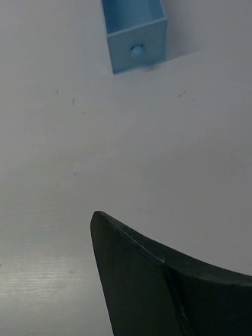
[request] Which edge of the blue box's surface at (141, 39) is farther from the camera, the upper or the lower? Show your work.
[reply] Normal (right, down, forward): [0.11, 0.90, -0.43]
Result: The lower edge.
